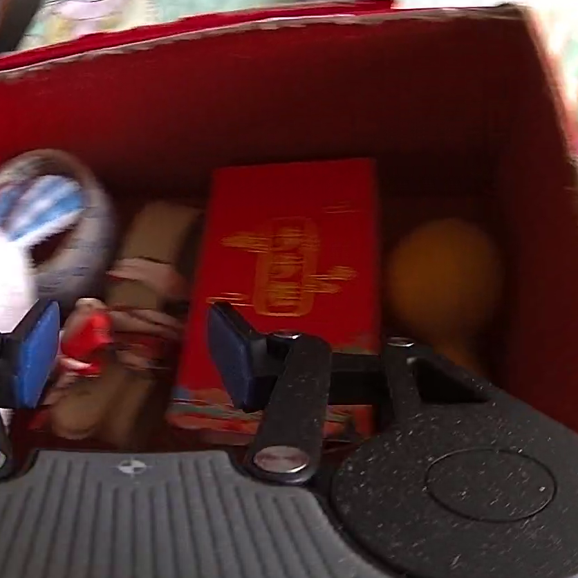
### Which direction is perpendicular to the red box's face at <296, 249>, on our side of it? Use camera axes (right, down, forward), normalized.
(-0.16, -0.31, -0.94)

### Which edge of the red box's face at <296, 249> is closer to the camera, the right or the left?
the right edge

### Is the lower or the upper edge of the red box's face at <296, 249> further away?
the upper edge

